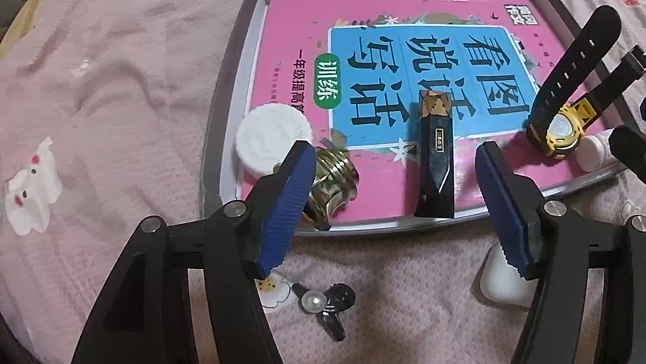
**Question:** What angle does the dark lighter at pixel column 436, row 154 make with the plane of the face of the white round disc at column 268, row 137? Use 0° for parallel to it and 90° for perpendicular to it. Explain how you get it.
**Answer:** Ends: upper column 435, row 90; lower column 435, row 218
Axis, lower to upper (right, down, forward): [0.17, -0.95, 0.27]
Other normal: [-0.06, -0.33, -0.94]
Result: 2°.

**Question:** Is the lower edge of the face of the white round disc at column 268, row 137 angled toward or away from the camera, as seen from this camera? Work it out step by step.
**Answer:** Normal (right, down, forward): [-0.06, -0.33, -0.94]
Result: Toward.

